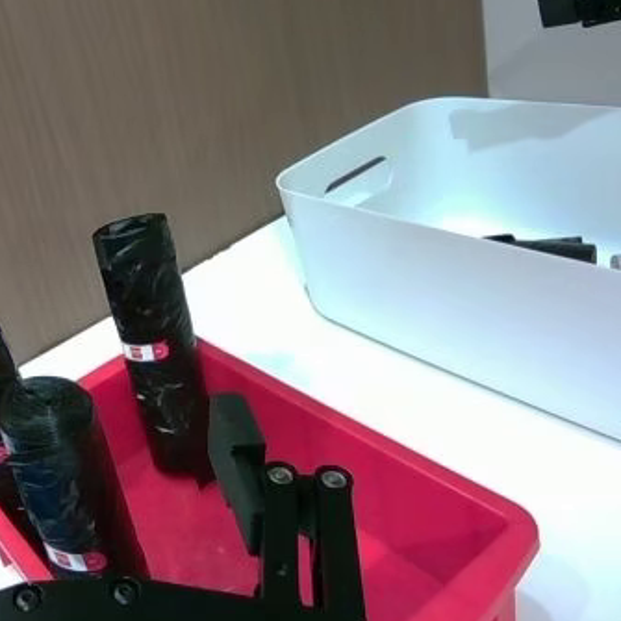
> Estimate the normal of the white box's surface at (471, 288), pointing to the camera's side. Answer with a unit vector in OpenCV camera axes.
x=-0.68, y=0.54, z=-0.50
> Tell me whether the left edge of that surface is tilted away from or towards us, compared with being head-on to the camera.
Away.
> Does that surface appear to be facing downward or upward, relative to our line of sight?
Down.
